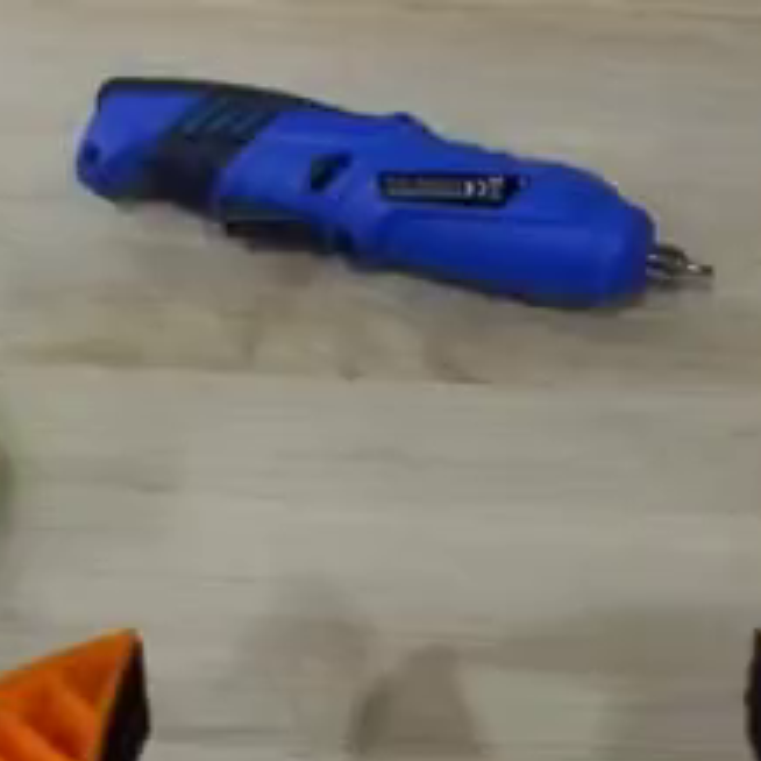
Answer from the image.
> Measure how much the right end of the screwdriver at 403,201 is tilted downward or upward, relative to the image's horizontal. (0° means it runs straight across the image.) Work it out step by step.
Ends: right 708,279; left 82,121
Result: 14 degrees down
